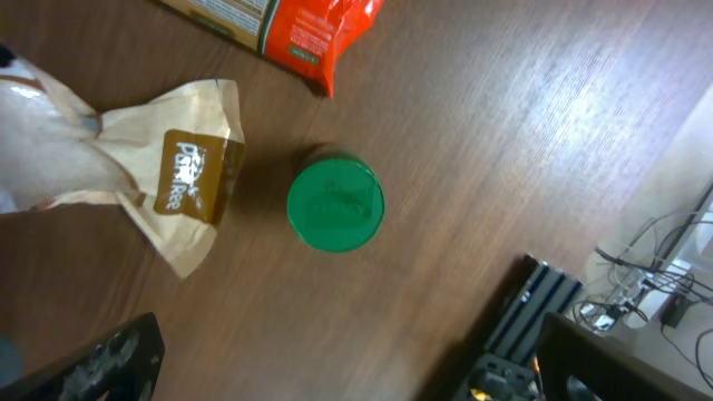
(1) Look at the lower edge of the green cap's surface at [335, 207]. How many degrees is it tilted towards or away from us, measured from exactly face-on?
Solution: away from us by 16 degrees
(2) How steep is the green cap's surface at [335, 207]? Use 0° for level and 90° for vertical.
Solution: 0 degrees
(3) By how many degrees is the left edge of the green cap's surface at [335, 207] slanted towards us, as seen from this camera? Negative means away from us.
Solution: 2
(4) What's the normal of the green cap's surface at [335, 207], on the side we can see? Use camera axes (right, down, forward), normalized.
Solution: x=0.08, y=0.26, z=-0.96
